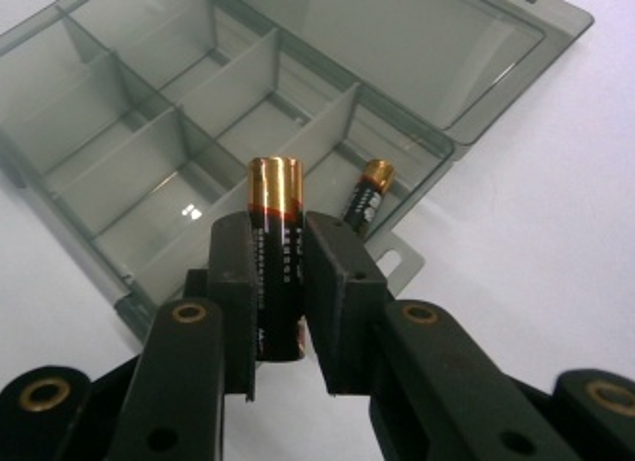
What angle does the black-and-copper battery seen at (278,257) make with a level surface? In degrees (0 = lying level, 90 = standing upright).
14 degrees
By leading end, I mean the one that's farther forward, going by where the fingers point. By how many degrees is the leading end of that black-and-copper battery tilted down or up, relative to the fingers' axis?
63 degrees up
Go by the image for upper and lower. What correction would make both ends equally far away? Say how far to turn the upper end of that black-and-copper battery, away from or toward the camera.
turn it 6 degrees toward the camera
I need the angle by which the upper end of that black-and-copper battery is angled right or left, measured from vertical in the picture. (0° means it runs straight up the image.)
1 degree left
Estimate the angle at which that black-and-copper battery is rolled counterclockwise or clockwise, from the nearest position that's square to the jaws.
1 degree counterclockwise
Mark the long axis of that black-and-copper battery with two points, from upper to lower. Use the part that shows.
(276,157) and (280,360)
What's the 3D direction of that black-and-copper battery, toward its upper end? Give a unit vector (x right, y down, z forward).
x=-0.03, y=-0.99, z=0.15
